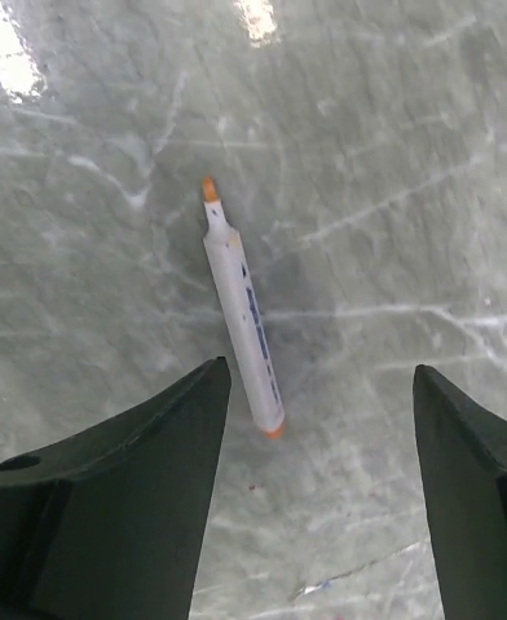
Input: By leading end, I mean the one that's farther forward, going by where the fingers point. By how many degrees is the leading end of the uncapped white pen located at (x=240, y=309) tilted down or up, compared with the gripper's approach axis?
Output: 70 degrees up
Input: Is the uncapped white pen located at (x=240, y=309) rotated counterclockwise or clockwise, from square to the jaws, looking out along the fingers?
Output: counterclockwise
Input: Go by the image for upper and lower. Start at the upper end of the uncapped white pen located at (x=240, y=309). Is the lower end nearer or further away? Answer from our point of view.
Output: further away
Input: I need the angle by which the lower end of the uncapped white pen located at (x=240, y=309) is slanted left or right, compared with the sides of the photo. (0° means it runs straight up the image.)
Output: 15 degrees right
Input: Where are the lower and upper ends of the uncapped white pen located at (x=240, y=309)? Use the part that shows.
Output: (x=275, y=438) and (x=205, y=177)
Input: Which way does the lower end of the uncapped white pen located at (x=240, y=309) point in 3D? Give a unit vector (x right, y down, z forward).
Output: [0.21, 0.86, 0.47]
